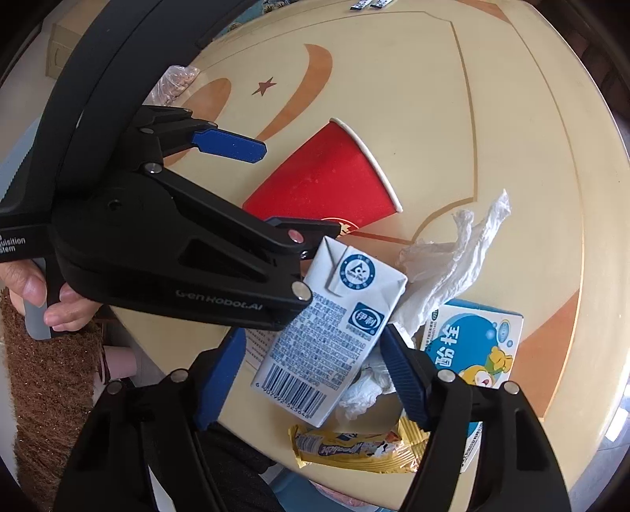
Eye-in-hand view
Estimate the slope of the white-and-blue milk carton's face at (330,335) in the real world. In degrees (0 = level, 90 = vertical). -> 12°
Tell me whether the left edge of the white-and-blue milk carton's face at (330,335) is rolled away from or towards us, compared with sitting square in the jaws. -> away
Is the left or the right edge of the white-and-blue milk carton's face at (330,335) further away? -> left
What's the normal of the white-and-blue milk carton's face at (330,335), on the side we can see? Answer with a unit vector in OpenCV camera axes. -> [-0.27, -0.07, -0.96]
